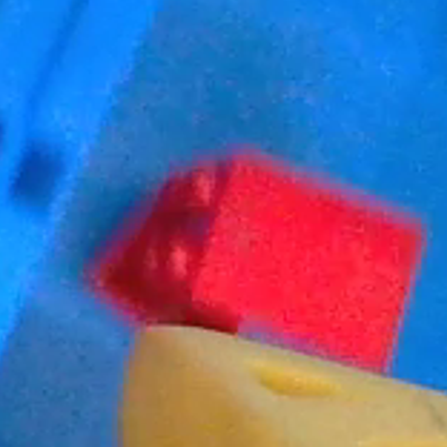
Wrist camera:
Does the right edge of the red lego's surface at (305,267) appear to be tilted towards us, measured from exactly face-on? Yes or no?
No

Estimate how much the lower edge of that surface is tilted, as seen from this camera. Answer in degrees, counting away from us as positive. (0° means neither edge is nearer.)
-2

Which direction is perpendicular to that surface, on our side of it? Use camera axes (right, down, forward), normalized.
x=0.37, y=-0.05, z=-0.93

